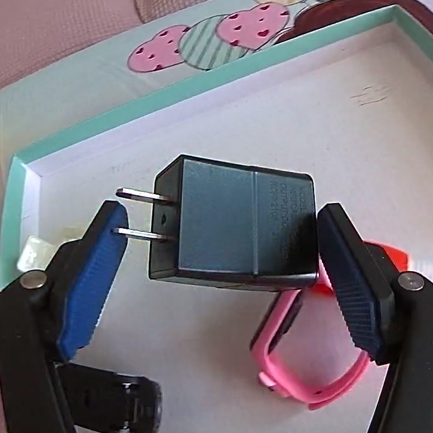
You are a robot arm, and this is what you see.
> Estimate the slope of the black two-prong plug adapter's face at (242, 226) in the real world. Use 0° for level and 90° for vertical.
36 degrees
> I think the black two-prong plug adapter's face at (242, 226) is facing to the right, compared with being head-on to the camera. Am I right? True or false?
True
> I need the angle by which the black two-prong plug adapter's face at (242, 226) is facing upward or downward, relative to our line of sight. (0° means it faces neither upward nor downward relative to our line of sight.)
14 degrees up
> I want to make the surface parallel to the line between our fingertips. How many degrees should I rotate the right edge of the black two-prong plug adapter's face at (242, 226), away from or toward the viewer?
Turn it 19 degrees toward the viewer
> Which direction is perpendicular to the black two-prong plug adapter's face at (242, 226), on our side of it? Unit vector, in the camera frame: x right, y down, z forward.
[0.32, -0.24, -0.92]
